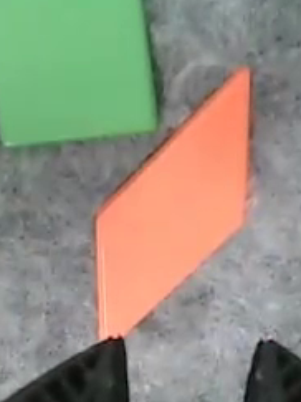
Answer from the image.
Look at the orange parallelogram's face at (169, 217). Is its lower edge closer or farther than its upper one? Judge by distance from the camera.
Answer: Farther.
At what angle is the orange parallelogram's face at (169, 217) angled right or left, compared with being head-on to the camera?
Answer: 1 degree right.
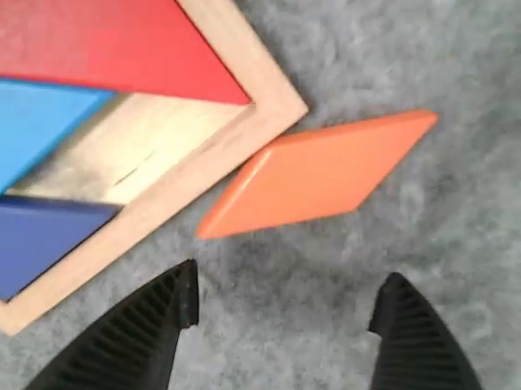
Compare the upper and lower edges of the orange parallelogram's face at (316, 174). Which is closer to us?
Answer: The upper edge.
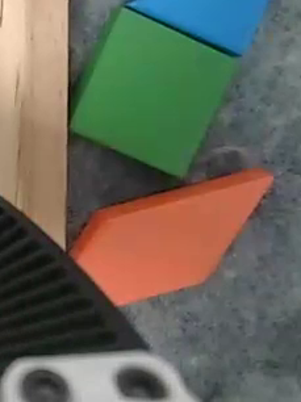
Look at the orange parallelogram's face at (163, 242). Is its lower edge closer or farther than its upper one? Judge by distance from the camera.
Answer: Farther.
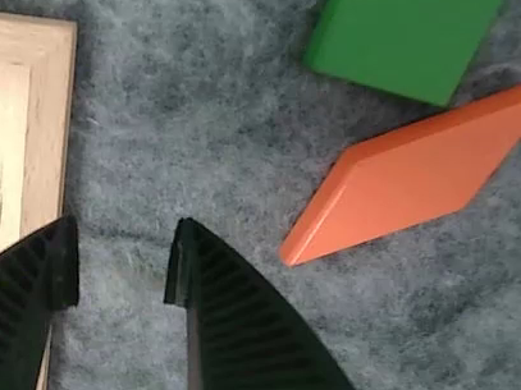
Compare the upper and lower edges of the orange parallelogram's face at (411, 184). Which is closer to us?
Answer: The upper edge.
